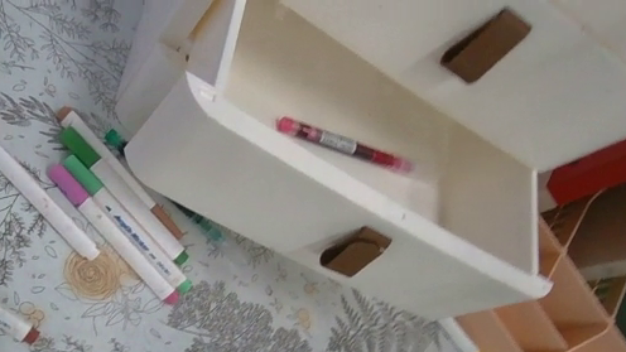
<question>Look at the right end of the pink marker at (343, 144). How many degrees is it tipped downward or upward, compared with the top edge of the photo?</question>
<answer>Down by 19 degrees.</answer>
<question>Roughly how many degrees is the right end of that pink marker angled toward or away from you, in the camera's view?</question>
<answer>Away by 37 degrees.</answer>
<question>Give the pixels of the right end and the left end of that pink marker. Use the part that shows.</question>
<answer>(411, 169) and (277, 121)</answer>
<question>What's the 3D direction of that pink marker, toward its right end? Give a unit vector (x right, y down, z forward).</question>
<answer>(0.78, 0.26, 0.57)</answer>
